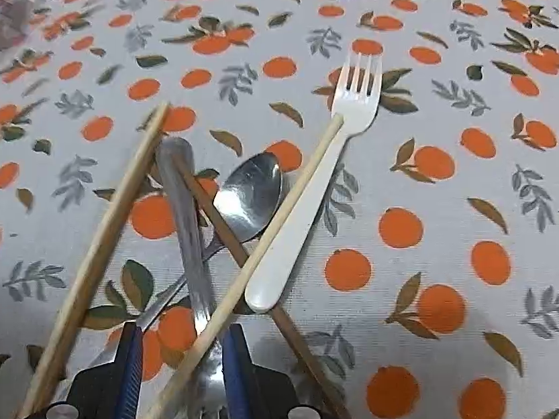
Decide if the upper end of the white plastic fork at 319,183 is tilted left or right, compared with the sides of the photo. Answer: Right
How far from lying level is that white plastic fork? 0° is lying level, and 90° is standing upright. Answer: 3 degrees
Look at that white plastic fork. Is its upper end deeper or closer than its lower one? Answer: Deeper
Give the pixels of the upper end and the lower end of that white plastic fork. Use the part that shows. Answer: 377,55 and 252,310
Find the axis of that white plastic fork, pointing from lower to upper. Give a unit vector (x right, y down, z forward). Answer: (0.41, -0.74, 0.53)
